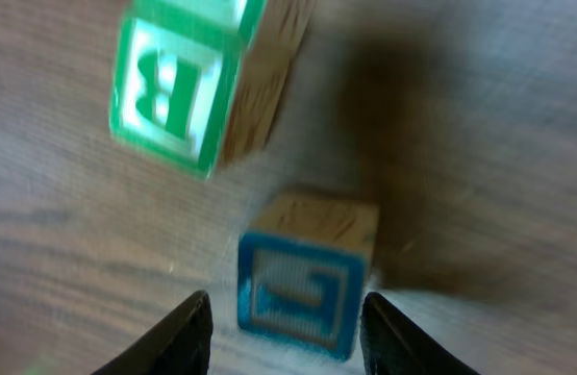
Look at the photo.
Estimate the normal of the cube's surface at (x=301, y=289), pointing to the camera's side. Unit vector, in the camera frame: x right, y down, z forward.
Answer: (-0.30, 0.25, -0.92)
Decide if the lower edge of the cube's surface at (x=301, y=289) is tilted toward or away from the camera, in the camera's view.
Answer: away
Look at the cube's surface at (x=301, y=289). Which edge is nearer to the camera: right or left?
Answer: right
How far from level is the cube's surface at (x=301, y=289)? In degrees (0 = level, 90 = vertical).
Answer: 3°
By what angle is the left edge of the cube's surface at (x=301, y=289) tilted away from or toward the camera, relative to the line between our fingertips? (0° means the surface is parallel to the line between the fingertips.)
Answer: 18° away
